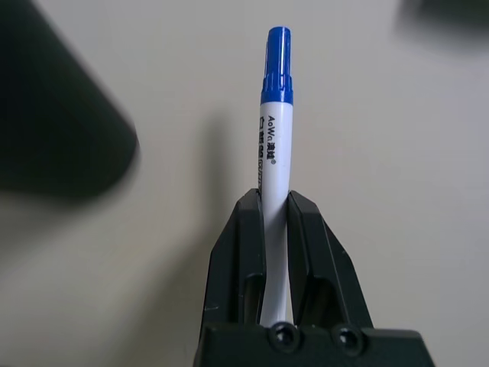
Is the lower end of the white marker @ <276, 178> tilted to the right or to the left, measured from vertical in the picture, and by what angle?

0 degrees

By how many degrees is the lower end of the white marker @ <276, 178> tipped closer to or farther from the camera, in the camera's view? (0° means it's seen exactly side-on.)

5 degrees farther from the camera

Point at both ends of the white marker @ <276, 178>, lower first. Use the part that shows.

<275, 326> and <276, 27>

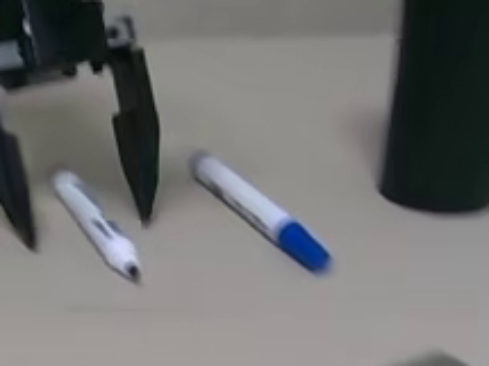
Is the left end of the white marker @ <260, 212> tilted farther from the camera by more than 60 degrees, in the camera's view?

No

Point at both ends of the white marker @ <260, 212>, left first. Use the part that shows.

<191, 158> and <328, 266>

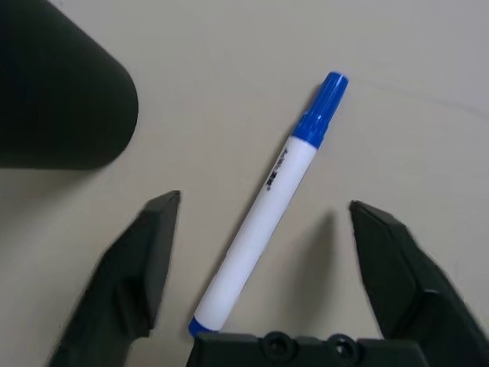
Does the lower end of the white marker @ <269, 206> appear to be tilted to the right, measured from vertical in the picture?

No

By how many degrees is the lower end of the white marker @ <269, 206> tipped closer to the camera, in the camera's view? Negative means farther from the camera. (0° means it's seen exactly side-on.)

-9

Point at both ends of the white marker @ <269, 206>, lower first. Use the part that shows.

<196, 338> and <340, 73>

